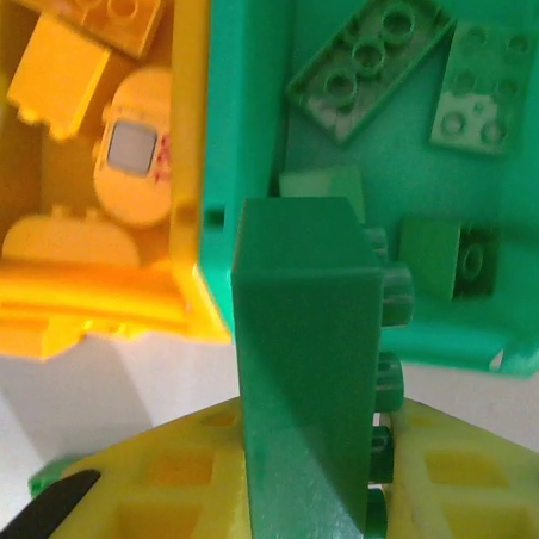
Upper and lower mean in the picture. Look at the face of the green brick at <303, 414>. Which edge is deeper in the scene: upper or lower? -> The lower edge.
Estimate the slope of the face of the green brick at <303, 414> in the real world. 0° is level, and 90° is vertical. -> 20°.
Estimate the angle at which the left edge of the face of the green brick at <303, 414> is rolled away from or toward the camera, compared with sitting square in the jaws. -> Toward the camera by 6°.
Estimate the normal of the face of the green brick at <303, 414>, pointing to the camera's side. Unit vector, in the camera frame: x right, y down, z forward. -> [0.00, 0.43, -0.90]
